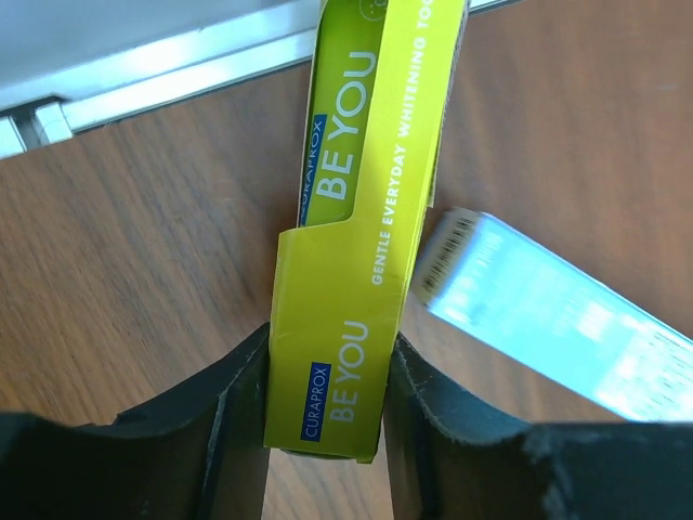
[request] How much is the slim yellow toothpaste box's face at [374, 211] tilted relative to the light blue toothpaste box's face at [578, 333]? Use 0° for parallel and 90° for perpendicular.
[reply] 10 deg.
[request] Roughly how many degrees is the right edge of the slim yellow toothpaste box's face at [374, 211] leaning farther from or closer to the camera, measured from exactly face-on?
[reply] 0 deg.
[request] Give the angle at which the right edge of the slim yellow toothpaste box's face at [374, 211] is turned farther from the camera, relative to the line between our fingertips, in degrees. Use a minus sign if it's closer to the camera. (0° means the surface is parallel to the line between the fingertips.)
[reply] -4
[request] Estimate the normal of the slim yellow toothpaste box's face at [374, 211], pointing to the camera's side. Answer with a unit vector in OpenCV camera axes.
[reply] x=-0.06, y=0.14, z=-0.99
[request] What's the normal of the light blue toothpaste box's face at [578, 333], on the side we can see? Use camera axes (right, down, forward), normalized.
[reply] x=0.08, y=0.22, z=-0.97
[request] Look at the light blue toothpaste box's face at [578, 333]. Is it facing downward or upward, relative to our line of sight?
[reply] Downward.
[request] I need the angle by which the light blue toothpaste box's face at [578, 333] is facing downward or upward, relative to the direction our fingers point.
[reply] 35 deg upward.
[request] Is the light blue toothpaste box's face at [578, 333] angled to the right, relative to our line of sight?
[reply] Yes.
